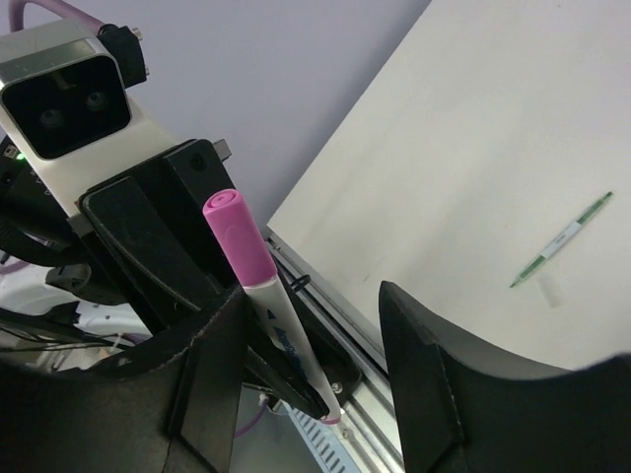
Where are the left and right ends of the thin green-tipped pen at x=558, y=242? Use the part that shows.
x=510, y=287 and x=612, y=192

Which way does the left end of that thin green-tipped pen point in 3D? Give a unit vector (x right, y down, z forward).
[-0.67, 0.72, 0.18]

